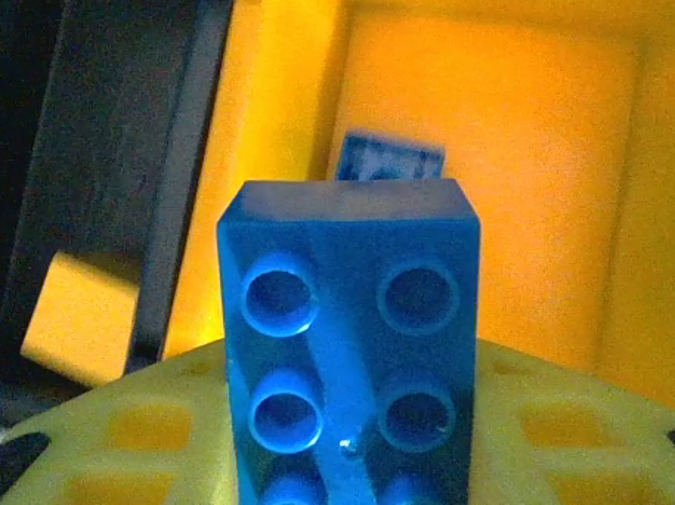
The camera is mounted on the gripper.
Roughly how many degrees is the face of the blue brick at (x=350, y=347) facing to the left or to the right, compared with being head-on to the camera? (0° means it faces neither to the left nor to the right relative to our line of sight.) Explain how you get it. Normal (right, down, forward): (-0.03, 0.36, -0.93)
Result: 0°
